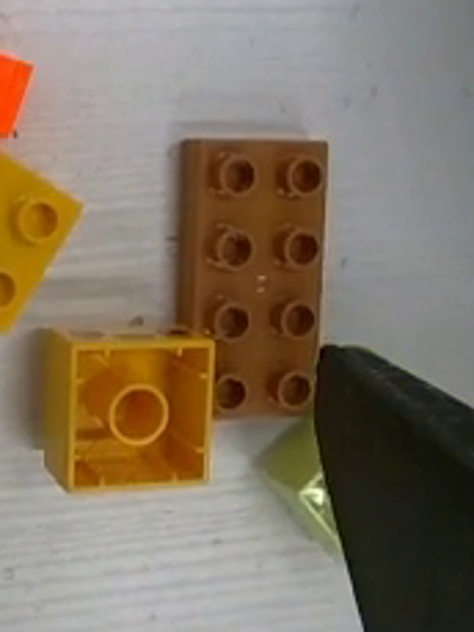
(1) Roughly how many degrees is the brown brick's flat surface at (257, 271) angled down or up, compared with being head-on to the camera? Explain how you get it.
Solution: Normal (right, down, forward): x=0.38, y=0.17, z=-0.91
Result: down by 8 deg
